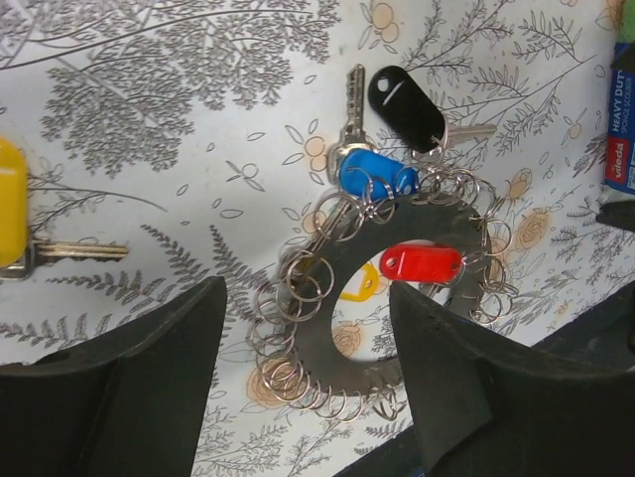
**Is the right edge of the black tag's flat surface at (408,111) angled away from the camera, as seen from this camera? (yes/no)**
Yes

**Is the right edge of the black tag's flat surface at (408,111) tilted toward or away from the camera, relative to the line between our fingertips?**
Away

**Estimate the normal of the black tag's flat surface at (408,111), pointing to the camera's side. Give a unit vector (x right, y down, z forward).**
[0.32, 0.37, -0.87]

